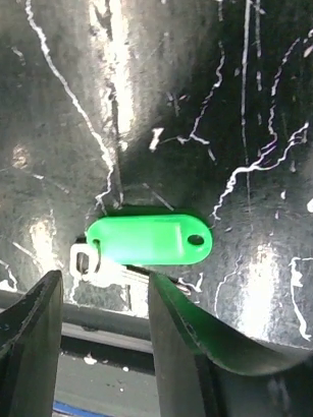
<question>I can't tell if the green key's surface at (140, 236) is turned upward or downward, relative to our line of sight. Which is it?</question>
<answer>Downward.</answer>
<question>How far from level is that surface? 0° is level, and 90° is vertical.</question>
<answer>7 degrees.</answer>
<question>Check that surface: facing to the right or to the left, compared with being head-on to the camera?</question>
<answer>To the left.</answer>
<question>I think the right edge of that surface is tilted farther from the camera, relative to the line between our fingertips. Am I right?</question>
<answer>No.</answer>
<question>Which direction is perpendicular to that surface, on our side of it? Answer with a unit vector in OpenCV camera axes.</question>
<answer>x=-0.29, y=0.44, z=-0.85</answer>
